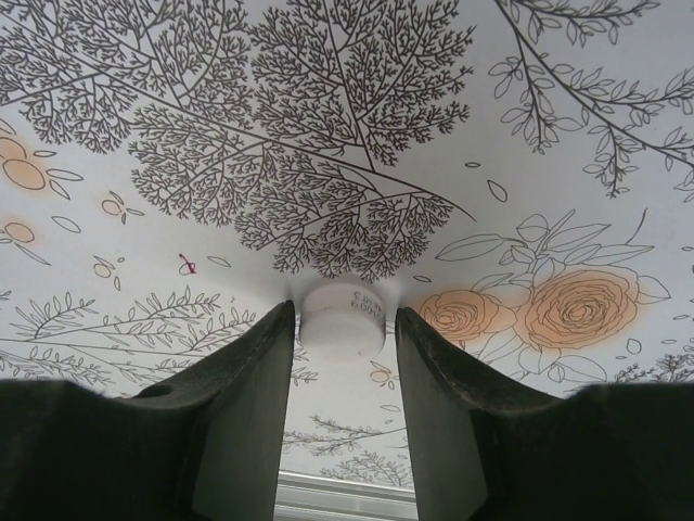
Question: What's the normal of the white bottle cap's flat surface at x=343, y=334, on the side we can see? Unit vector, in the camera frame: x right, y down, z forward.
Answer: [-0.02, 0.55, -0.83]

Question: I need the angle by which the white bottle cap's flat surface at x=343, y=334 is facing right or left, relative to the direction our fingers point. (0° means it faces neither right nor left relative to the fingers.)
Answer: 0°

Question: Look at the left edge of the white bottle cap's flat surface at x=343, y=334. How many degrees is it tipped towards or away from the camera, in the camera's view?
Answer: away from the camera by 2°

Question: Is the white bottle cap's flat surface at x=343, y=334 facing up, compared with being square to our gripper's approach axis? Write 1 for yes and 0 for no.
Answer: 1

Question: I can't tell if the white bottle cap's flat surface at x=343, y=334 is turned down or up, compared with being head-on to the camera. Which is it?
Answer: down

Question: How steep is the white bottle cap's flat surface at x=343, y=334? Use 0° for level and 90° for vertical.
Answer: 6°

